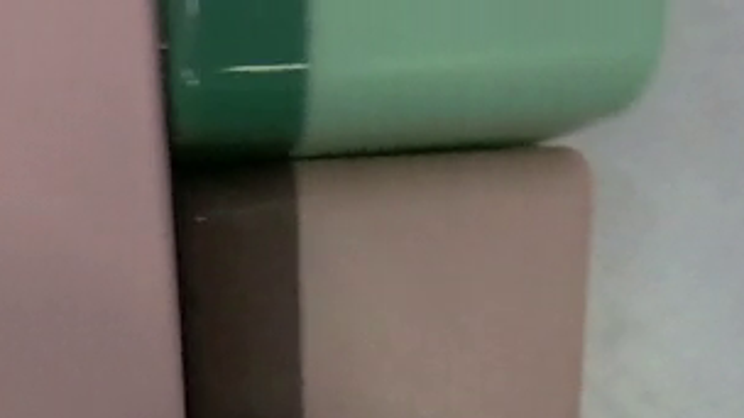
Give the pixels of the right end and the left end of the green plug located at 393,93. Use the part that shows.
652,87 and 161,98

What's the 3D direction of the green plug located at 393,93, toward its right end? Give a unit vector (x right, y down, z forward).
(0.96, 0.02, 0.29)

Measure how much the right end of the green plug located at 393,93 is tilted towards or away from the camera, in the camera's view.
19 degrees away

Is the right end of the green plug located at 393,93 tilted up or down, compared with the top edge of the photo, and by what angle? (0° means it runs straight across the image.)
1 degree up

